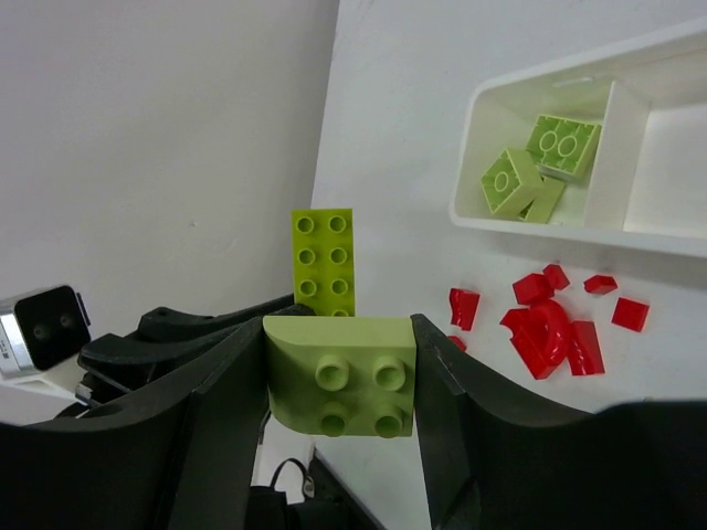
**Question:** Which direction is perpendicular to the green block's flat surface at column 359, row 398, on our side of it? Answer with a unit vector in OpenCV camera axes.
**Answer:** x=-0.07, y=0.31, z=-0.95

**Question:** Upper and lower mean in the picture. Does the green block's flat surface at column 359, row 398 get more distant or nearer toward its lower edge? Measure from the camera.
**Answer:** More distant

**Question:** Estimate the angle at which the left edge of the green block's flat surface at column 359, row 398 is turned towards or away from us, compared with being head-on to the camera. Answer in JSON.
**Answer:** {"direction": "away", "degrees": 4}

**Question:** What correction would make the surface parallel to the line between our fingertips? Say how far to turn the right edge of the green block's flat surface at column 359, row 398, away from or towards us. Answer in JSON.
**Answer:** {"turn": "away", "degrees": 4}

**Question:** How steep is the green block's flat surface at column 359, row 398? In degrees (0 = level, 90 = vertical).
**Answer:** 62 degrees

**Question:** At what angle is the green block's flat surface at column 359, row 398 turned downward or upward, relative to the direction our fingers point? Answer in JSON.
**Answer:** {"direction": "up", "degrees": 32}

